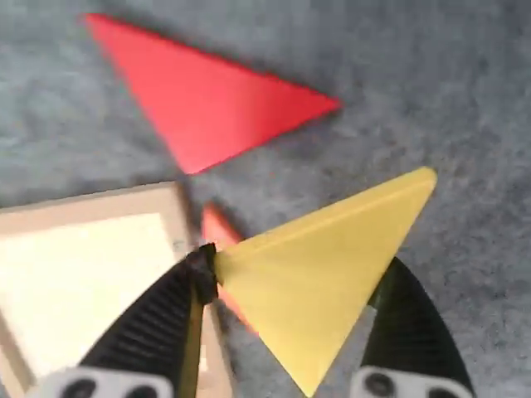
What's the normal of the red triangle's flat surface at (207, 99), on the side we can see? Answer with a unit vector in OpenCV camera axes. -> [-0.06, 0.39, -0.92]
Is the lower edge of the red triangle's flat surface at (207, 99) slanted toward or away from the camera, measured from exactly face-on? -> Away from the camera
